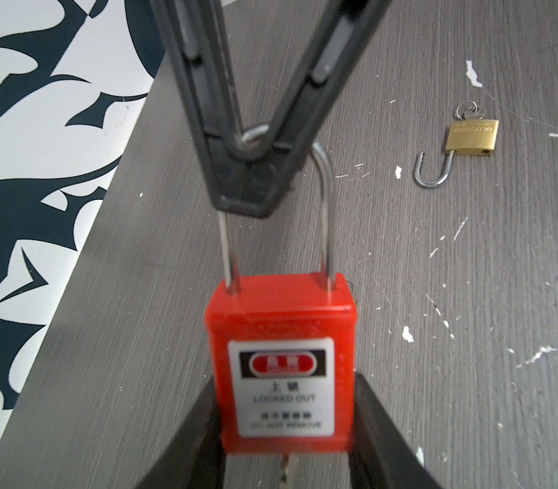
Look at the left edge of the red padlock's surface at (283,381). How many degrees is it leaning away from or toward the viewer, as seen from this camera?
away by 3°
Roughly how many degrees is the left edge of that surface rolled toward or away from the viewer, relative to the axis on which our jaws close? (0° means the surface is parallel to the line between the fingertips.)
away by 2°
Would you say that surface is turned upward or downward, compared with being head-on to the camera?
down
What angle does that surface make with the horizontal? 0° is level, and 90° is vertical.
44°
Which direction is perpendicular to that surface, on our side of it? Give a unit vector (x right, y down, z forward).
x=-0.05, y=0.28, z=-0.96
